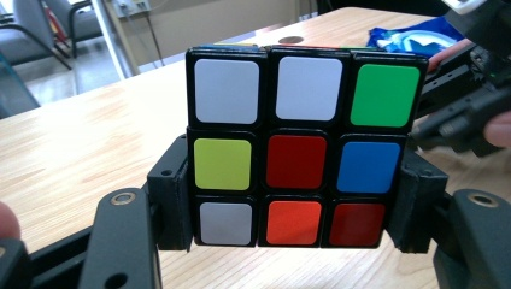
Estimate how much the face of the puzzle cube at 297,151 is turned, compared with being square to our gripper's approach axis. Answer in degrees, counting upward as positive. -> 0
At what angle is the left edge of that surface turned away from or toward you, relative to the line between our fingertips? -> 2 deg away
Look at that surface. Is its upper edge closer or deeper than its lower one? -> closer
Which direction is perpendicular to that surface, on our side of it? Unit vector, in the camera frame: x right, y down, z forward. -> (-0.04, 0.31, -0.95)
